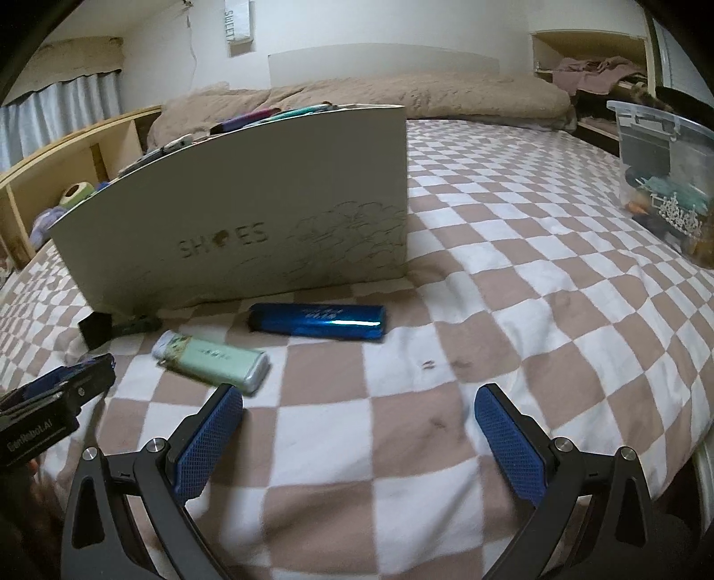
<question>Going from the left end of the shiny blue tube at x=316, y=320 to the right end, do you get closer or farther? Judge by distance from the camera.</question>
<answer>Closer.</answer>
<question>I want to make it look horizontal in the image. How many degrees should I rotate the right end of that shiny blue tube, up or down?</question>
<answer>Turn it 3° up.</answer>
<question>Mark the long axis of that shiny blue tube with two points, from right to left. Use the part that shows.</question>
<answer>x=385, y=324 and x=248, y=316</answer>
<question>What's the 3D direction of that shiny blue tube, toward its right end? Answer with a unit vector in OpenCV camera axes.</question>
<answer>(0.98, 0.02, -0.21)</answer>
